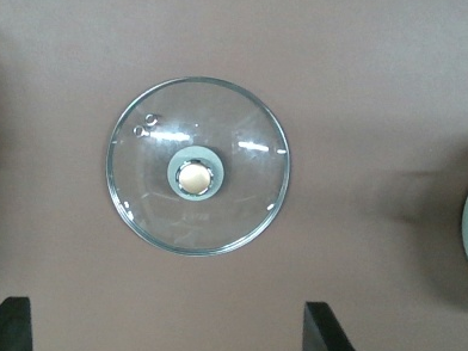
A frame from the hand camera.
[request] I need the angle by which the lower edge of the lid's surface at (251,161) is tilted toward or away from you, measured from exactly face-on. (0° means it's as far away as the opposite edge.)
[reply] 11 degrees away from me
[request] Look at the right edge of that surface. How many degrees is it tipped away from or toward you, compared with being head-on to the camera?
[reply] 6 degrees away from me
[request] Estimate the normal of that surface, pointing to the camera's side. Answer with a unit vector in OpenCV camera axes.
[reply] (0.06, 0.22, -0.97)
